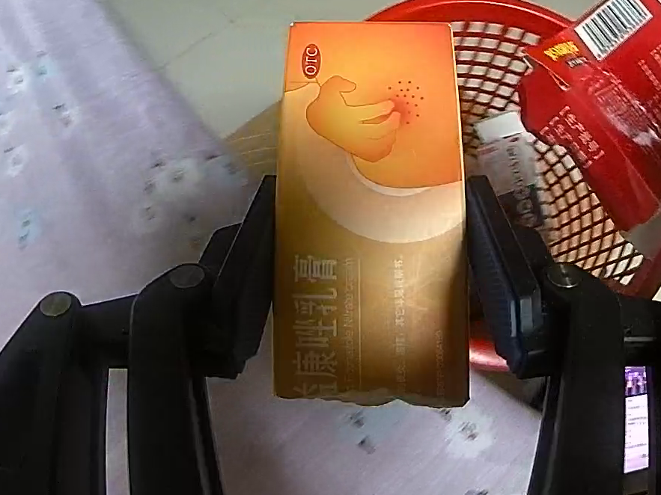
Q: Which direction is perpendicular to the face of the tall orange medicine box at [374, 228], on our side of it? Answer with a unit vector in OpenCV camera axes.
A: x=-0.03, y=-0.11, z=-0.99
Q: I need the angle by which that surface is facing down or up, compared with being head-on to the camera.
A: 9 deg up.
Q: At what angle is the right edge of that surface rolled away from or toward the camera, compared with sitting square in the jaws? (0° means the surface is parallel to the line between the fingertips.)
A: 3 deg away from the camera.
